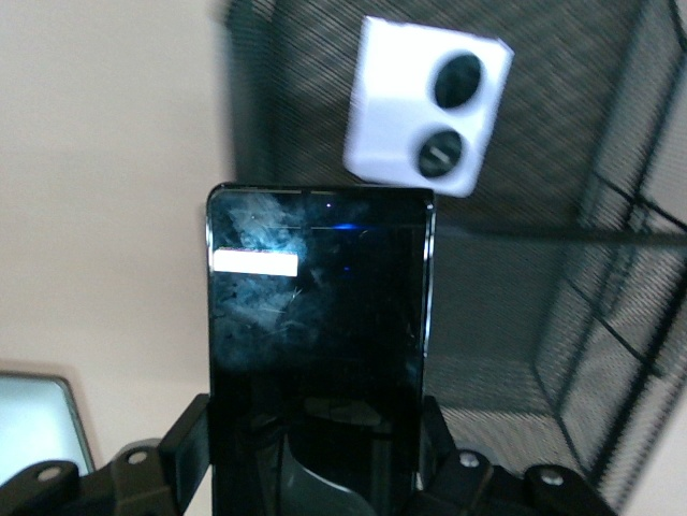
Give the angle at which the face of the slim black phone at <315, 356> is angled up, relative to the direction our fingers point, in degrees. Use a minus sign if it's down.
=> -1
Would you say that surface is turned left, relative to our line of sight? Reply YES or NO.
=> YES
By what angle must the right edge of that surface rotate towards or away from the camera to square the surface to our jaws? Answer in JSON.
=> {"turn": "away", "degrees": 5}
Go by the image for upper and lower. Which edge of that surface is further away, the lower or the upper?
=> Lower.
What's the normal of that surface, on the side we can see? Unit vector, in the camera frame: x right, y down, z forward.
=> x=-0.08, y=0.13, z=-0.99
